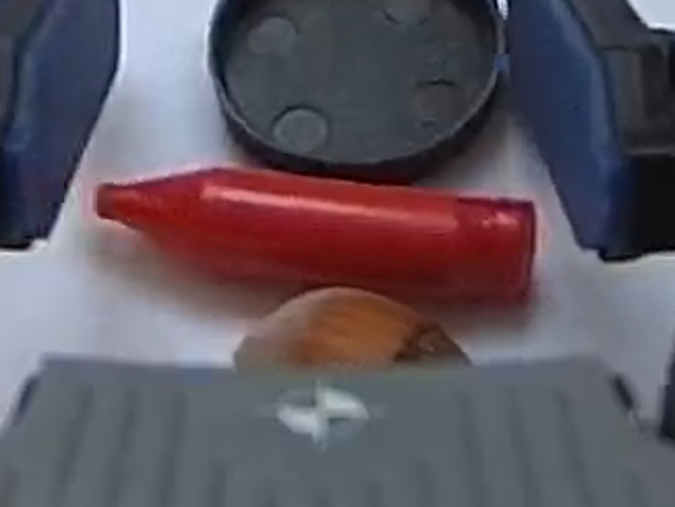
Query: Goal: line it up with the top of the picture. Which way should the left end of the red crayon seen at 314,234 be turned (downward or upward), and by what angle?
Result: turn it 8 degrees down
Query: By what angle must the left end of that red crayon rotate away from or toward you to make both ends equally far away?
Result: turn it 9 degrees toward me
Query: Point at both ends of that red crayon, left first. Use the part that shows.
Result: 95,199 and 534,259
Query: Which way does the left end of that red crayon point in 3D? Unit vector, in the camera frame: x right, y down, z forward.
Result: [-0.98, -0.14, 0.14]
